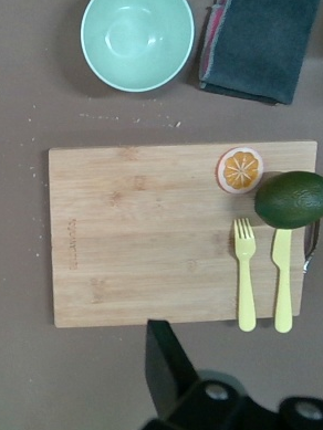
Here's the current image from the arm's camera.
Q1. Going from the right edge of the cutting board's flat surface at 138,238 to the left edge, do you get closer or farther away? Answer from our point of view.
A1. Closer.

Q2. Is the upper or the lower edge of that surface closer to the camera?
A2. The upper edge.

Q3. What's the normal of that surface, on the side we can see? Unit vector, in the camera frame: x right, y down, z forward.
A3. [0.26, 0.30, -0.92]

